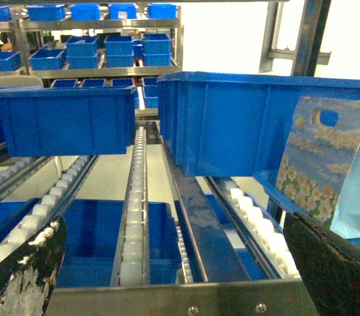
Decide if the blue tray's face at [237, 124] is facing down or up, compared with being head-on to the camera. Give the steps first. Normal (right, down, forward): [0.14, 0.34, -0.93]
Result: Down
